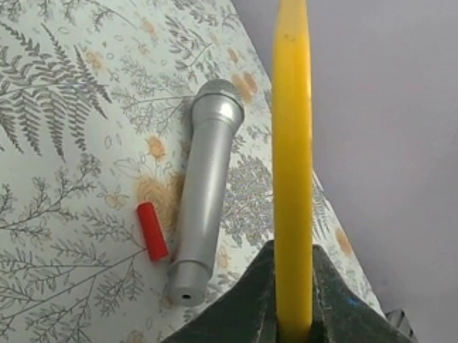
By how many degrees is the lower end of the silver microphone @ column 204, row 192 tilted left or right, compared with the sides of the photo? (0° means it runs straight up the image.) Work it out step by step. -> Ends: lower column 187, row 305; upper column 222, row 79
Result: 9 deg left.
